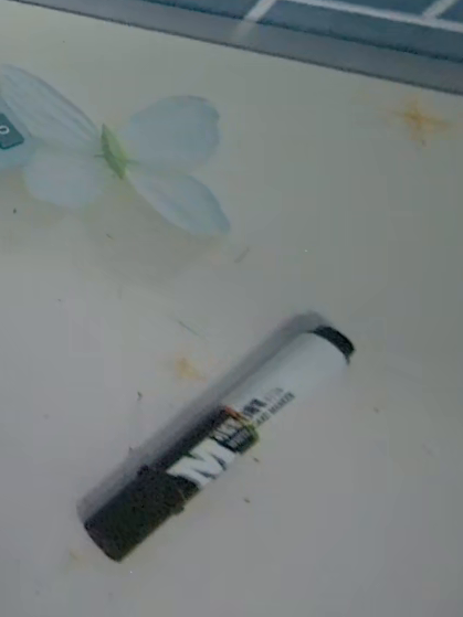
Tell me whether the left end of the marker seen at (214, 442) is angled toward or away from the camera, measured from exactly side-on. Toward the camera
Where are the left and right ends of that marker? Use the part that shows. (98, 546) and (338, 331)
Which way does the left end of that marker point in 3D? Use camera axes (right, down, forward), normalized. [-0.55, 0.58, -0.60]
